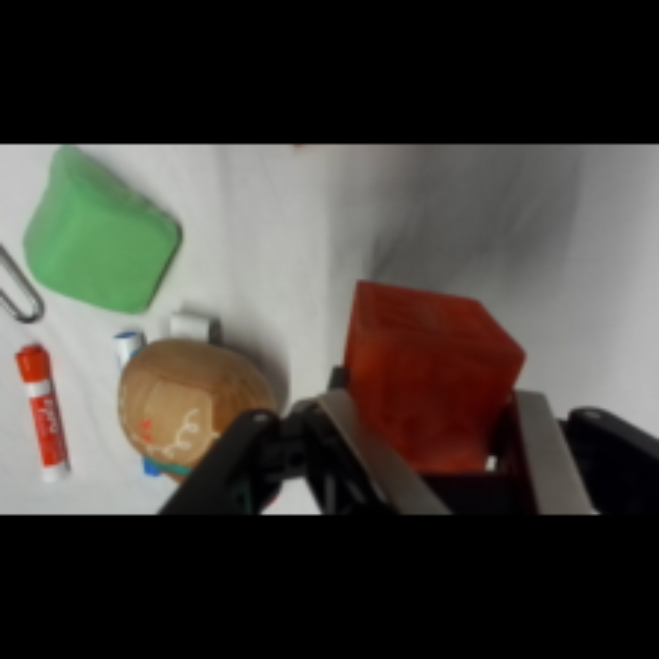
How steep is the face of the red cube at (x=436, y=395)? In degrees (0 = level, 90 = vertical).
5°

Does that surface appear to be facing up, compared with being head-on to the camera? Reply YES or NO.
NO

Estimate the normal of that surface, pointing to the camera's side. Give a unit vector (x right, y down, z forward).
x=-0.08, y=0.30, z=-0.95

